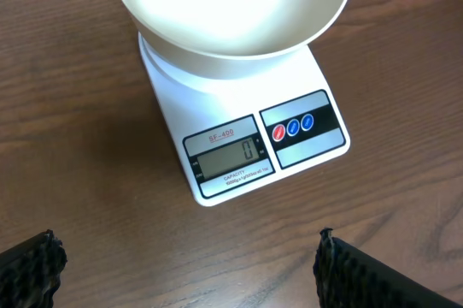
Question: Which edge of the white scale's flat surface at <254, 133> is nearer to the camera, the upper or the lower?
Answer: the lower edge

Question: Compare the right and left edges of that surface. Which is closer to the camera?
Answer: the left edge

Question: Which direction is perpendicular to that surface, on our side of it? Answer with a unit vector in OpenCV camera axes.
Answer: [0.22, -0.13, -0.97]

